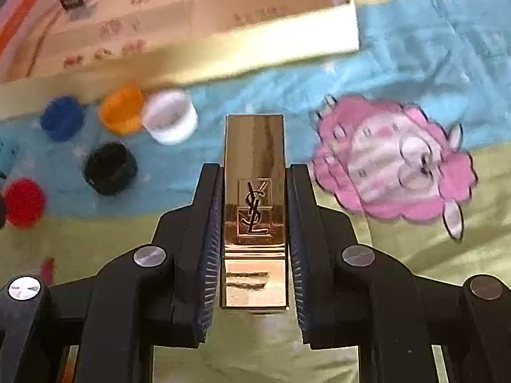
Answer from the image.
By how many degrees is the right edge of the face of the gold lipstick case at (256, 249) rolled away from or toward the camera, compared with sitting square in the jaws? 6° toward the camera
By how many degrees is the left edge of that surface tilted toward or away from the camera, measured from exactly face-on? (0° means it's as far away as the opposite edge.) 6° away from the camera
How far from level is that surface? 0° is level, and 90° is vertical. 18°
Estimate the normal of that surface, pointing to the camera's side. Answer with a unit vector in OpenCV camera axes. (-0.11, -0.25, -0.96)
